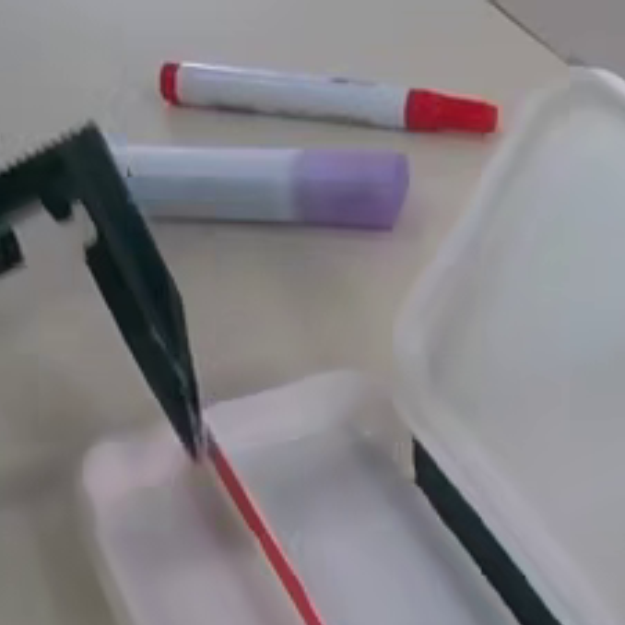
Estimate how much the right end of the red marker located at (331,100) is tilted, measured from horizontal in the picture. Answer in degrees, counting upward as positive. -7
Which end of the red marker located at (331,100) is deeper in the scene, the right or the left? the left end
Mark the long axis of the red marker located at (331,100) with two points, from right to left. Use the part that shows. (497,119) and (161,81)
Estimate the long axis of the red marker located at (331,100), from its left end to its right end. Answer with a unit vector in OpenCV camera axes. [0.93, 0.14, -0.34]
